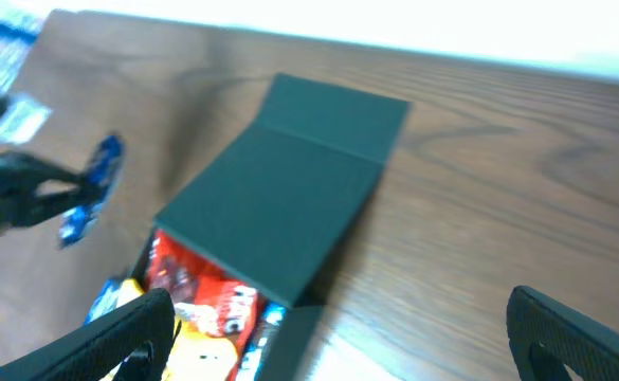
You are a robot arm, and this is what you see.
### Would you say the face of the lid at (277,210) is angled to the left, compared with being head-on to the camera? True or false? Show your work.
Normal (right, down, forward): x=-0.22, y=-0.61, z=-0.76
Result: true

